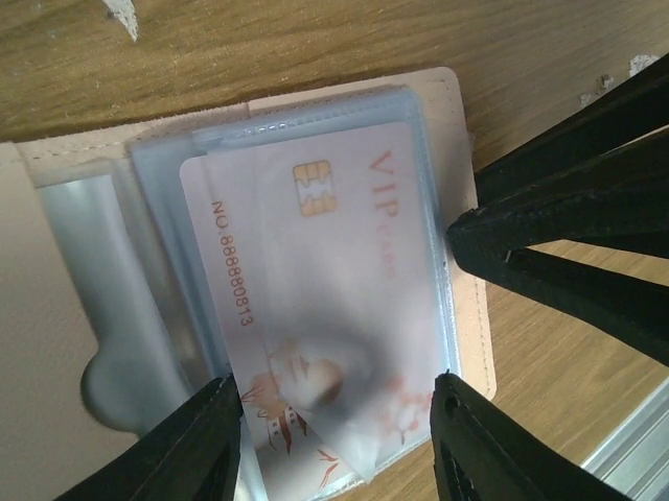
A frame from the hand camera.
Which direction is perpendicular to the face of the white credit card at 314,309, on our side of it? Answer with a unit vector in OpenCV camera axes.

[0.43, 0.12, -0.90]

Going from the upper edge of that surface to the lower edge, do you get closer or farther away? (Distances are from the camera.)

farther away

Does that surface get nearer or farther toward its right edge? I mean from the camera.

farther

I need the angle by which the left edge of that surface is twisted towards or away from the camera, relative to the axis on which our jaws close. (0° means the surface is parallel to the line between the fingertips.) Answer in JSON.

{"direction": "towards", "degrees": 25}

